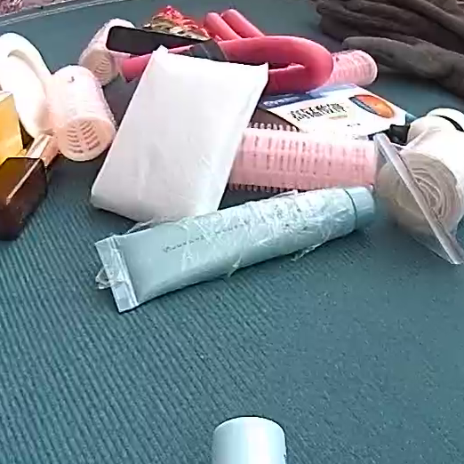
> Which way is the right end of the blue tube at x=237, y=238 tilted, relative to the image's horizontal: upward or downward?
upward
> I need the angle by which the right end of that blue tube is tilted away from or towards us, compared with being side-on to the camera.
away from us by 17 degrees
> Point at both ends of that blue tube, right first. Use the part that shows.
x=380, y=199 and x=97, y=285
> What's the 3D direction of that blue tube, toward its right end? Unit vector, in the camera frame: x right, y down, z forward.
[0.92, -0.28, 0.26]
